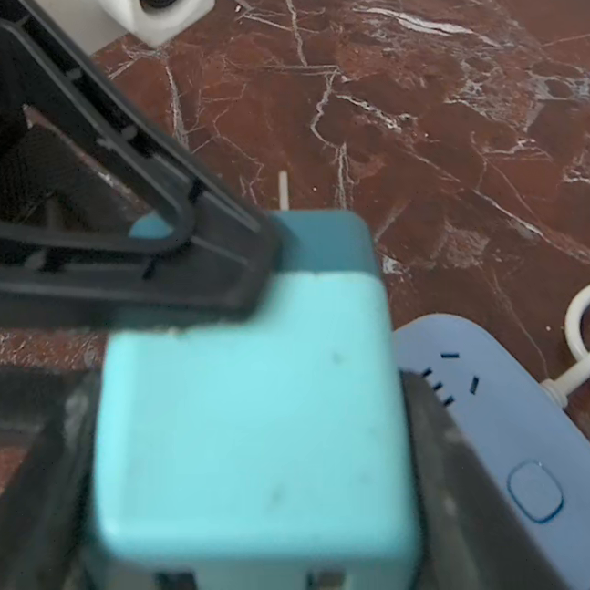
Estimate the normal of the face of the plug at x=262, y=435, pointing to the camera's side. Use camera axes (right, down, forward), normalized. (0.03, -0.40, -0.92)
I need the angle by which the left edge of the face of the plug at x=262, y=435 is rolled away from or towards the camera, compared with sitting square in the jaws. 2° away
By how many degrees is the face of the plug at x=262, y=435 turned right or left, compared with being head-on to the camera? 0°
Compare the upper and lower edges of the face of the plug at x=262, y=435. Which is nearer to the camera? lower
